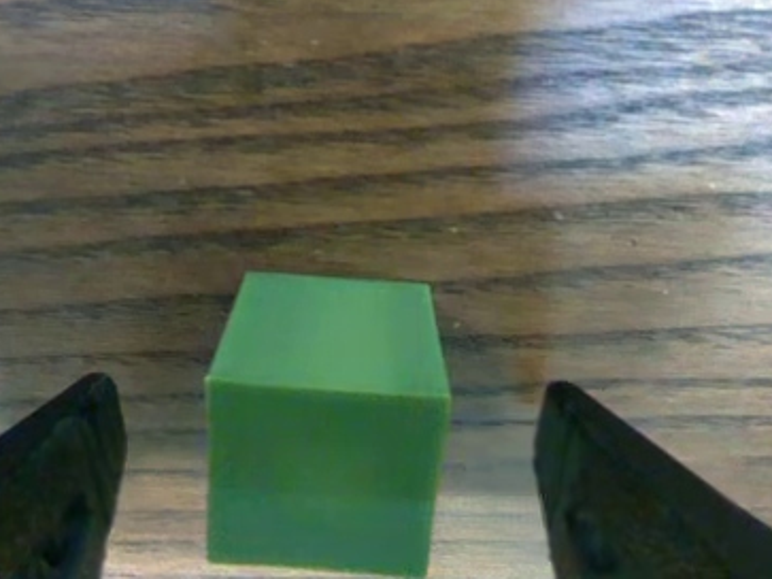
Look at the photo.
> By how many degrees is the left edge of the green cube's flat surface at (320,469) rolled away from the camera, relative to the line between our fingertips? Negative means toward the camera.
1
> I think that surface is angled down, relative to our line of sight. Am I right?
yep
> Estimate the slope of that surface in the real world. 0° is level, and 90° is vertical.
3 degrees
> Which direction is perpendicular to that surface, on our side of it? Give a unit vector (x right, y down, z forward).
x=0.04, y=0.39, z=-0.92
